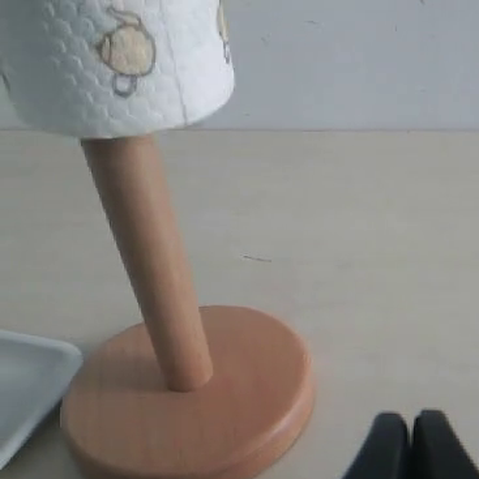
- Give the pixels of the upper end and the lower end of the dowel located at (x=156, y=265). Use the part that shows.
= (x=114, y=134) and (x=196, y=389)
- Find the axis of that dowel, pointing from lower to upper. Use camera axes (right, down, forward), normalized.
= [-0.16, -0.83, -0.54]
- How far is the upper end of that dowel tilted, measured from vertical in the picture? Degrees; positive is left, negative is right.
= 18
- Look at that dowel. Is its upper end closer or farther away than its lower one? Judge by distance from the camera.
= closer
